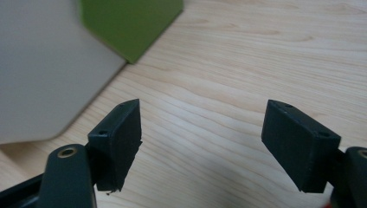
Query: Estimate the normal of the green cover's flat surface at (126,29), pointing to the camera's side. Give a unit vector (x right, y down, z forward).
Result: (0.88, 0.30, -0.36)
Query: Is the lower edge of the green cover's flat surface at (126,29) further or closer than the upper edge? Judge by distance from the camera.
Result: Further
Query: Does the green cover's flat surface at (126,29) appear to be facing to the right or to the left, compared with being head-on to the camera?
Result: Right
